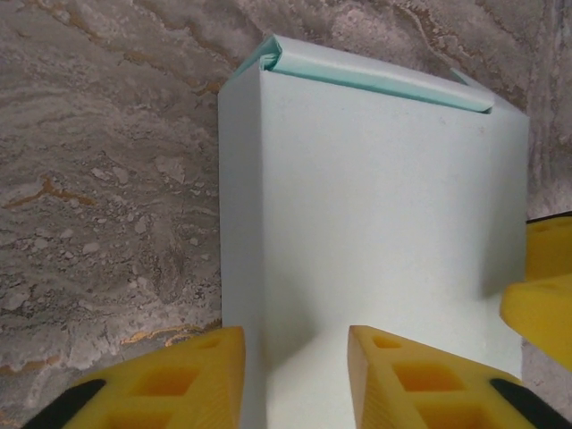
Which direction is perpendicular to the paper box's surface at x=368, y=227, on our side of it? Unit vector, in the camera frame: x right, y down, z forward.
x=0.48, y=0.04, z=-0.88
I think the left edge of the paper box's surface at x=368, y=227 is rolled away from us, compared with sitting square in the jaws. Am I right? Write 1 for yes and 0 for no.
0
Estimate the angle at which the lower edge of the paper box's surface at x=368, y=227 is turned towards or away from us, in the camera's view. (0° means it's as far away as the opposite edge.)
Away by 5 degrees.
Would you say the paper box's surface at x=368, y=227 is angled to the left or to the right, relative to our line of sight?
Right.
